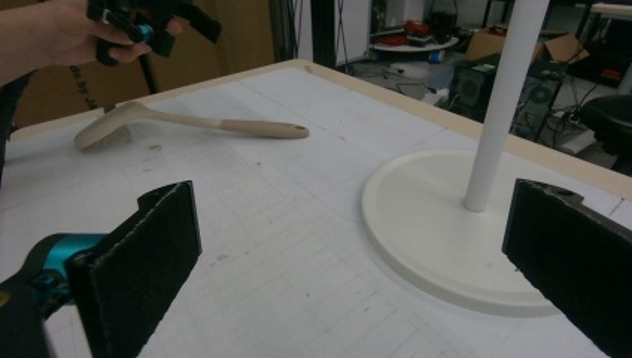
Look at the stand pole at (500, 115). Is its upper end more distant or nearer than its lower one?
nearer
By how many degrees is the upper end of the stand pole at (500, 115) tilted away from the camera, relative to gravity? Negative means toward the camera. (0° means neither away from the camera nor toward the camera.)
1
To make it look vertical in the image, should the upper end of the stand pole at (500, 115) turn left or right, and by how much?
turn it 17° left
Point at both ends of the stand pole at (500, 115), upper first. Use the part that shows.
(534, 0) and (471, 211)
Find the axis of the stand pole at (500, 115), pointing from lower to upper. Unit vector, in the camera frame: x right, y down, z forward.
x=-0.04, y=-0.83, z=-0.56
